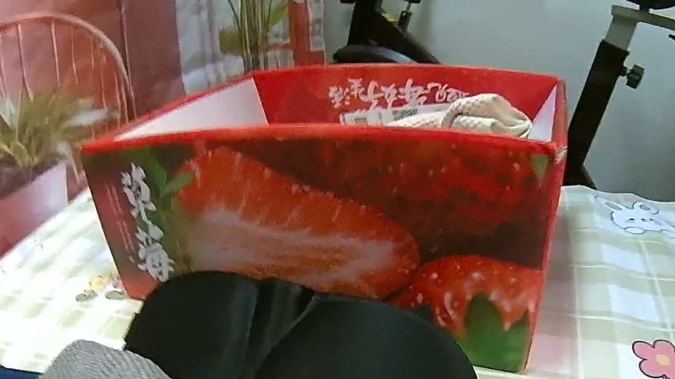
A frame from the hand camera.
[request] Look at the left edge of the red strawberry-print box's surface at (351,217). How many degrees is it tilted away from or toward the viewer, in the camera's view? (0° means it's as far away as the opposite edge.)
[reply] away by 26°
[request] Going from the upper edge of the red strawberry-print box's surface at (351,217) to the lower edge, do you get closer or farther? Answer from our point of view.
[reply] farther
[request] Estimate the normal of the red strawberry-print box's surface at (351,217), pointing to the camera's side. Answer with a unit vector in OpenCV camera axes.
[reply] x=-0.42, y=0.38, z=-0.82
